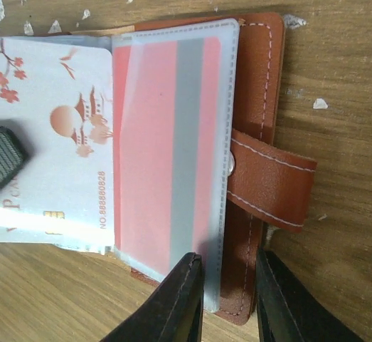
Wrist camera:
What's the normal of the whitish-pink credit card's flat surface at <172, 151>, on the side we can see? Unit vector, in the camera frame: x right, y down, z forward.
x=-0.66, y=0.14, z=-0.74
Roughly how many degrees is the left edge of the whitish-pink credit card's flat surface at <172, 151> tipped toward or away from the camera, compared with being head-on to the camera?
Away from the camera by 44 degrees.
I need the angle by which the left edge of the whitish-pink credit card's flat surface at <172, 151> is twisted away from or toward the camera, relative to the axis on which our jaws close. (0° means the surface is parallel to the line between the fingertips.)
Away from the camera by 32 degrees.
